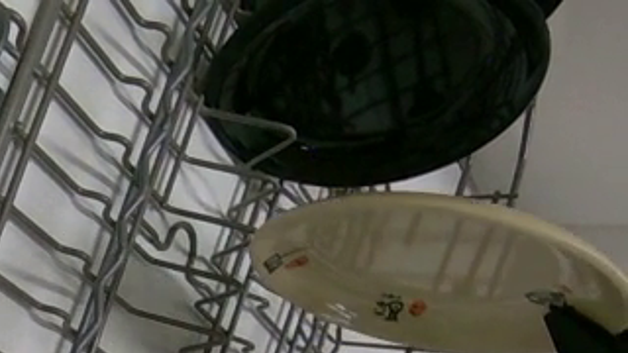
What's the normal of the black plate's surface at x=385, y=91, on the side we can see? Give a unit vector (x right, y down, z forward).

x=0.03, y=0.69, z=-0.72

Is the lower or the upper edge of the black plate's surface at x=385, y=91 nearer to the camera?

The upper edge

